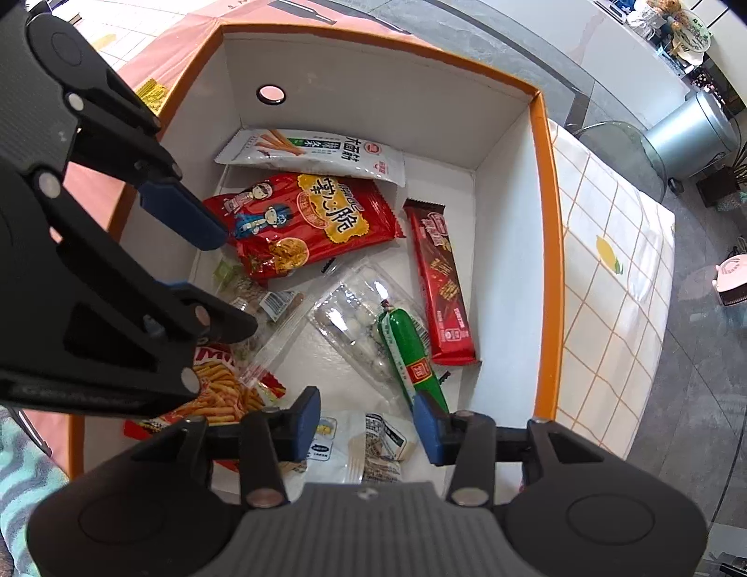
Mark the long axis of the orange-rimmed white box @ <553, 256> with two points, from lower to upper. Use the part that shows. <545, 420> and <533, 94>
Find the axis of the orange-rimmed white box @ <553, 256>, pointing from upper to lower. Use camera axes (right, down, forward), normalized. (-0.13, 0.96, -0.25)
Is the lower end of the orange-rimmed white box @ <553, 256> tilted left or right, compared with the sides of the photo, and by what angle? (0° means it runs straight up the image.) right by 2 degrees
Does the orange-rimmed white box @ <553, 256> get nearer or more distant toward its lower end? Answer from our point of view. nearer
